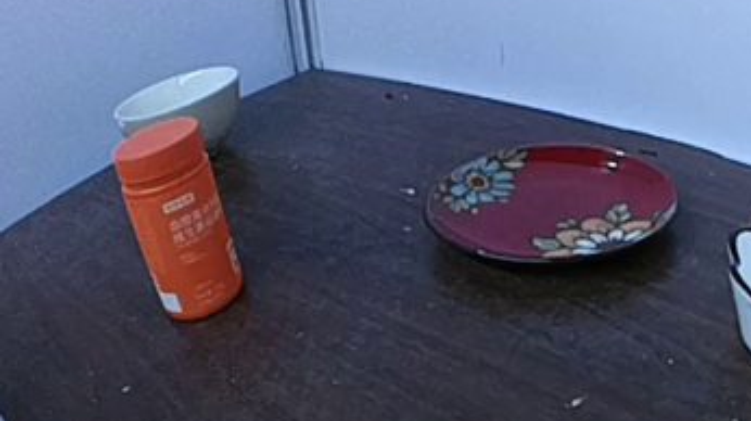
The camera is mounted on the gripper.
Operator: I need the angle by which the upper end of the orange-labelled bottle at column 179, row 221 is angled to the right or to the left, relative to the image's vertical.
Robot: Left by 18°.
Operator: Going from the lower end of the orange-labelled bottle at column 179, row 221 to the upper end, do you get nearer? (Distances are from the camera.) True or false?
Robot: True.
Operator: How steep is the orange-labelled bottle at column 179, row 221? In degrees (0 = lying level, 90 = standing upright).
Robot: 89°.
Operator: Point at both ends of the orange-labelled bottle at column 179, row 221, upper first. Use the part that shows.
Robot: column 150, row 126 and column 211, row 313
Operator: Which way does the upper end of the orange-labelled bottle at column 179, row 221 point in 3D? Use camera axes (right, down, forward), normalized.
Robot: [-0.18, -0.88, -0.44]
